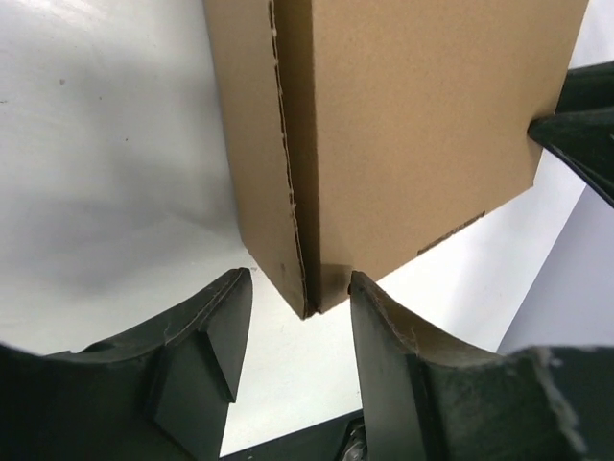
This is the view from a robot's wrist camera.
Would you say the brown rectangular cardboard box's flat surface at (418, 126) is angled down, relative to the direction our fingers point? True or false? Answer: False
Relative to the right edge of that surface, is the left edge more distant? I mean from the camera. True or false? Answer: False
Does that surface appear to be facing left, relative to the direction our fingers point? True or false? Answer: False
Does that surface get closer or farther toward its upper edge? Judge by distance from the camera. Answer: Closer
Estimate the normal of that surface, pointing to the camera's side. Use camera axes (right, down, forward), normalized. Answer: [0.62, 0.39, -0.68]
